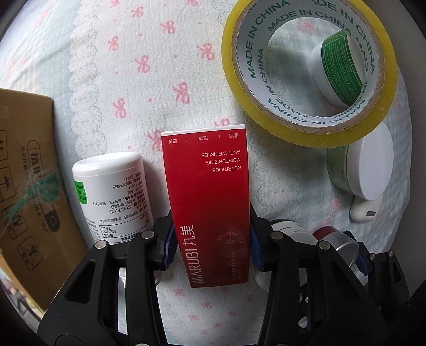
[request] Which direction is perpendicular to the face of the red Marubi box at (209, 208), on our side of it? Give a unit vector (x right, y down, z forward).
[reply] (0.04, 0.19, -0.98)
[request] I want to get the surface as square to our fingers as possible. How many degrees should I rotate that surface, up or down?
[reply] Turn it down by 8 degrees.
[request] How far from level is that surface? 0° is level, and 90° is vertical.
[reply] 3 degrees.
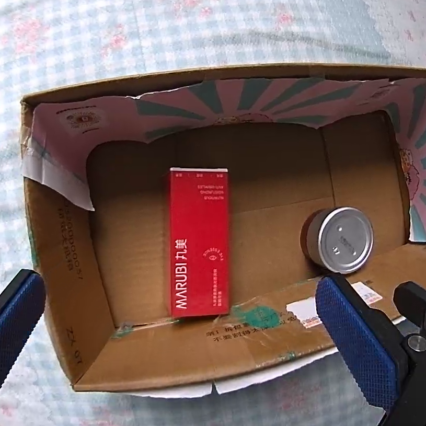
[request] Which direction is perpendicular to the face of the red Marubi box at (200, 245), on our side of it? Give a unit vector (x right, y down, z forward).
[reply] (0.26, -0.02, -0.97)
